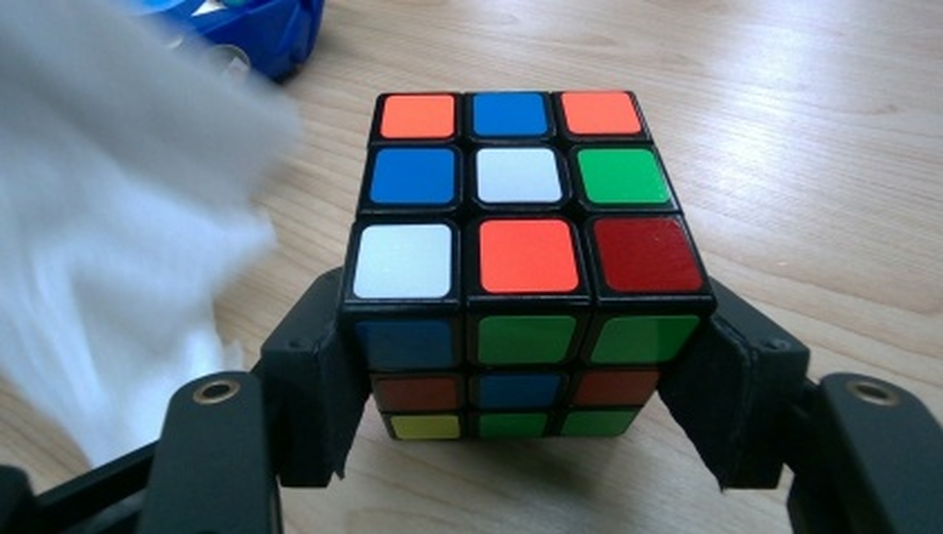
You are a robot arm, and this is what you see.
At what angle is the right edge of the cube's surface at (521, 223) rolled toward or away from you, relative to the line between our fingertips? toward by 1 deg
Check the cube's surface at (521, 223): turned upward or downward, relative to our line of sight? up
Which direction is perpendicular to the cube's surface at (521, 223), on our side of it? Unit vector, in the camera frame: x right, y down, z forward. (0.00, -0.56, -0.83)
